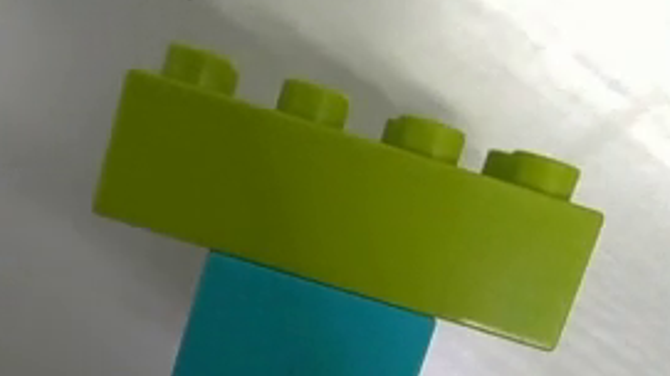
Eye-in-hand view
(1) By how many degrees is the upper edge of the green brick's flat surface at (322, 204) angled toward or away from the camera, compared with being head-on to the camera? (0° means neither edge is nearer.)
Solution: Toward by 4°
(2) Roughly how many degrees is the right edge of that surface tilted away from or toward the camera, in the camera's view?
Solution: 0°
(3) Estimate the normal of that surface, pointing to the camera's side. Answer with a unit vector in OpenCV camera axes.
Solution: [0.00, 0.05, -1.00]
